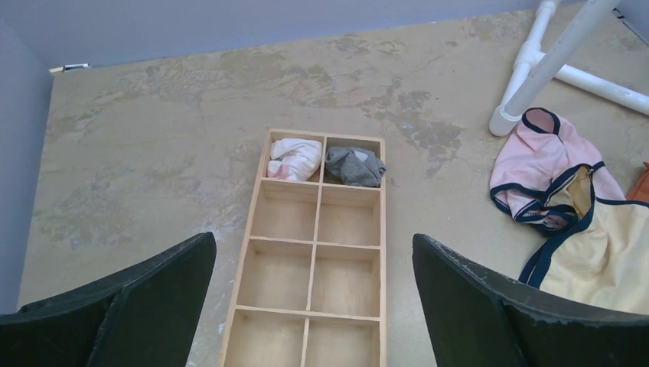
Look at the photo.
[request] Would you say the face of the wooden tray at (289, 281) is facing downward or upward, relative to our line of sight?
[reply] upward
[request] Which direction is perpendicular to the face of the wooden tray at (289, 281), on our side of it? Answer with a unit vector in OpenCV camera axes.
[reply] x=0.05, y=-0.48, z=-0.88
